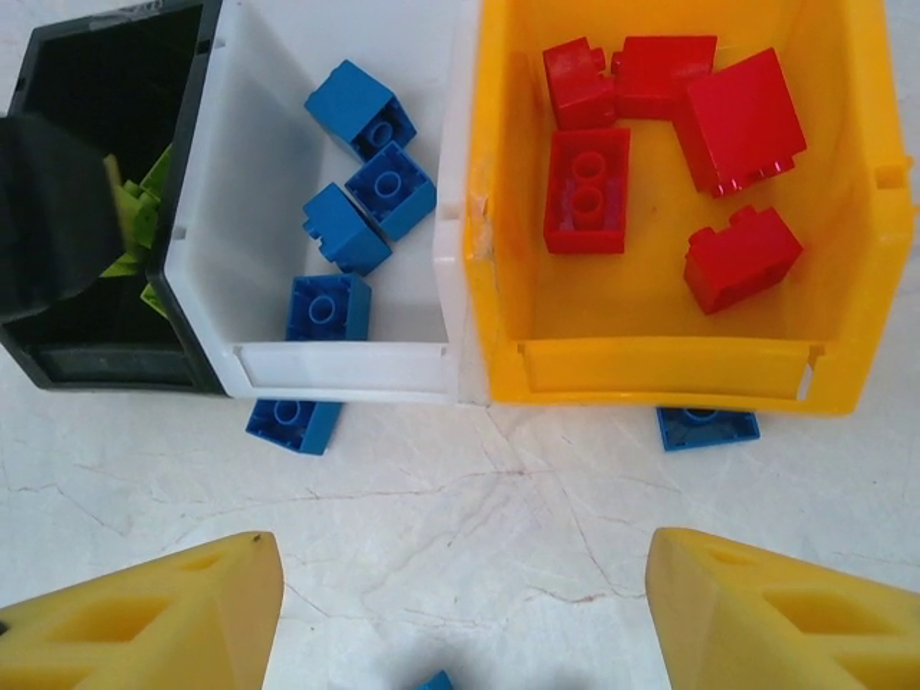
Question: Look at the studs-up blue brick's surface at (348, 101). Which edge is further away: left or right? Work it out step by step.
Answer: Normal (right, down, forward): x=-0.28, y=-0.26, z=-0.92
Result: The left edge.

